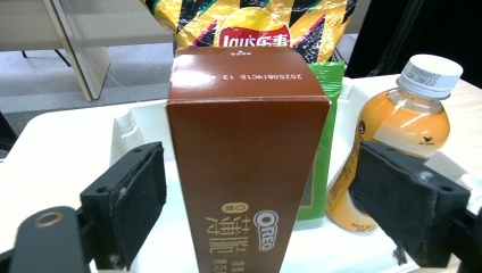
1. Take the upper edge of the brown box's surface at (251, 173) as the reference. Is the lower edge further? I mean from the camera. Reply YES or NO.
YES
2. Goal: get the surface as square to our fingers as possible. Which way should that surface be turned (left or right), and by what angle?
Turn it left by 4 degrees
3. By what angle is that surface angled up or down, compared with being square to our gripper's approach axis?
Down by 21 degrees
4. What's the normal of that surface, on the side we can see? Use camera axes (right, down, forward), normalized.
[0.07, 0.63, -0.78]
